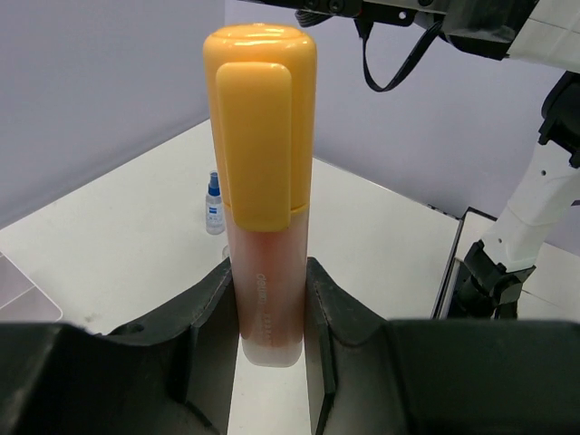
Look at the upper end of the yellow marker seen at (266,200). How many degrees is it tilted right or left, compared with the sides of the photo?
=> 1° left
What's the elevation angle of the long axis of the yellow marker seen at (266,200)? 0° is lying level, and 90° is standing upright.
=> 82°
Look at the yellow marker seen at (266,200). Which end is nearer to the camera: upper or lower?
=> upper
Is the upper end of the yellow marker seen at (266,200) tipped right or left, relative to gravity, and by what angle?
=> 7° left
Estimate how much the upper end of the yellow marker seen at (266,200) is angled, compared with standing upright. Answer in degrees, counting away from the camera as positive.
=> 2
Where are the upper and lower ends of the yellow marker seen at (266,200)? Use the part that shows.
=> (263,24) and (270,366)
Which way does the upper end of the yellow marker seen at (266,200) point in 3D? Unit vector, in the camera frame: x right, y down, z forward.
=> (0.02, -0.77, -0.64)
